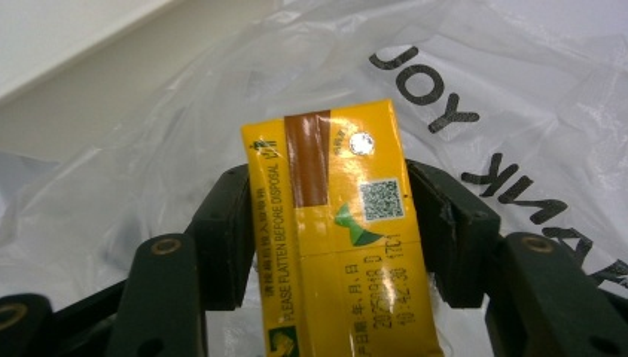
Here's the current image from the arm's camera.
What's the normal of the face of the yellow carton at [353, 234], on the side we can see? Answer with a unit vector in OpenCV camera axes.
[-0.03, -0.17, -0.98]
